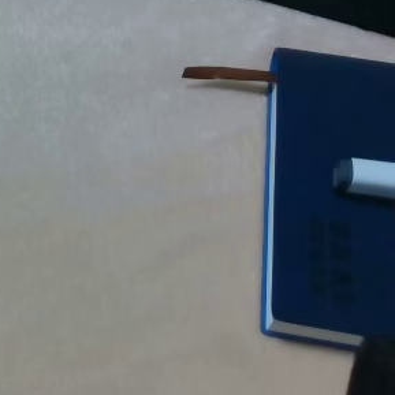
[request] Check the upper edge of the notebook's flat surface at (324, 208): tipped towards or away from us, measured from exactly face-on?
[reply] Away from us
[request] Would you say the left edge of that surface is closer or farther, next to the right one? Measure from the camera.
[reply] Closer
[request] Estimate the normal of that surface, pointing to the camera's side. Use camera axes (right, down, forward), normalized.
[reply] (0.20, -0.51, -0.84)
